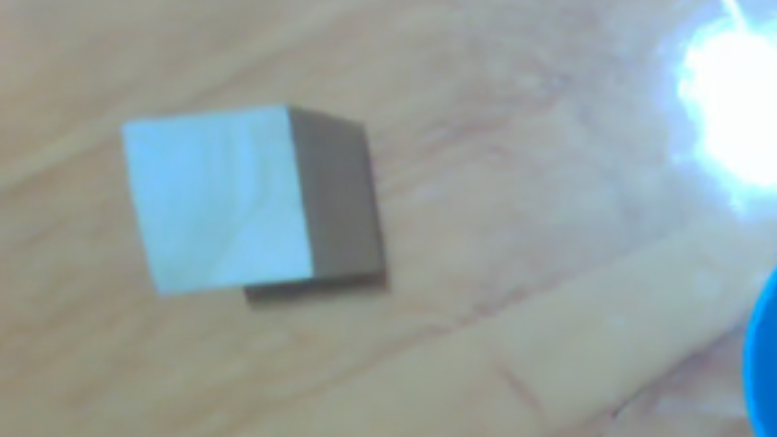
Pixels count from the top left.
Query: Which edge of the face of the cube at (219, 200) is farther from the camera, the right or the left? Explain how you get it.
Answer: Normal (right, down, forward): [-0.36, 0.01, -0.93]
Result: the left edge
